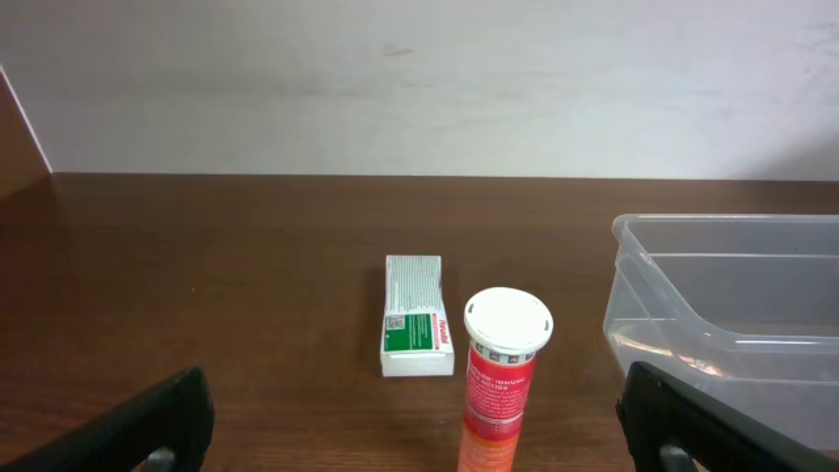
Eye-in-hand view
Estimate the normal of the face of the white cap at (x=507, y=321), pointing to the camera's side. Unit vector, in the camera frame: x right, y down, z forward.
[0.01, -0.79, -0.61]
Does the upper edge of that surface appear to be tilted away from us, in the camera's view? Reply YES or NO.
YES
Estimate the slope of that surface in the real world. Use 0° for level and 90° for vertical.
7 degrees
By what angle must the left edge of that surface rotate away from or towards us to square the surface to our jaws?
0 degrees
